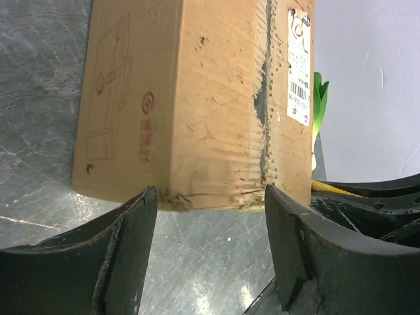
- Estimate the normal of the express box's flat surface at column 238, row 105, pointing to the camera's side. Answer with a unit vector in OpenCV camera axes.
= (0.70, -0.04, -0.72)
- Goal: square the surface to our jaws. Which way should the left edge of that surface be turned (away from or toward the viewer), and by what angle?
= turn it away from the viewer by 45 degrees
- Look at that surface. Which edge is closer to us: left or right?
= the left edge
